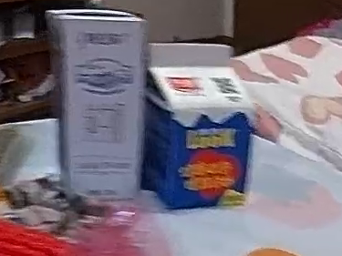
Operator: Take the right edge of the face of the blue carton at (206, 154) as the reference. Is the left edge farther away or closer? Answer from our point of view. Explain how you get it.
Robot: Normal (right, down, forward): [0.50, 0.30, -0.82]
Result: closer
